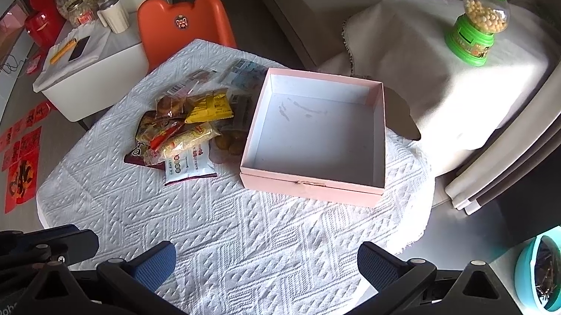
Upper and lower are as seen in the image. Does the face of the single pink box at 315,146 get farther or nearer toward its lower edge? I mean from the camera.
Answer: nearer
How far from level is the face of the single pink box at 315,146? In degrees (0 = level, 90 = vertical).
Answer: 2°
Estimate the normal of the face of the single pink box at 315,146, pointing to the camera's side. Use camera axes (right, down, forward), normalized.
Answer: x=-0.04, y=-0.47, z=-0.88
